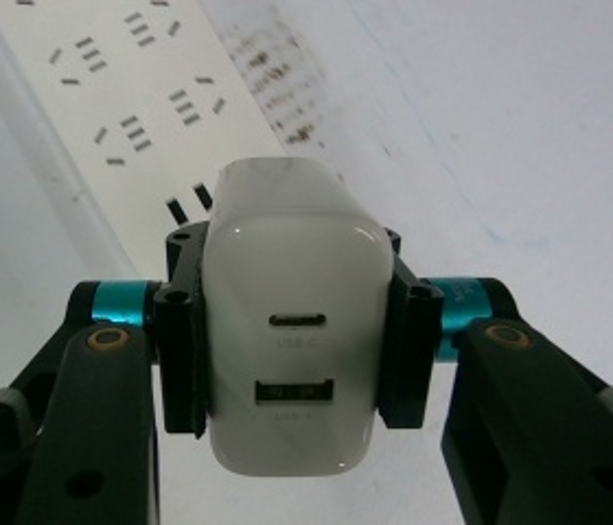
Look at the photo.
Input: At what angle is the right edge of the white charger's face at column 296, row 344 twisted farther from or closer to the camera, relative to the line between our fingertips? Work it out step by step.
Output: Normal (right, down, forward): x=0.15, y=0.31, z=-0.94
Line between the fingertips: x=0.99, y=0.01, z=0.16
Result: 0 deg
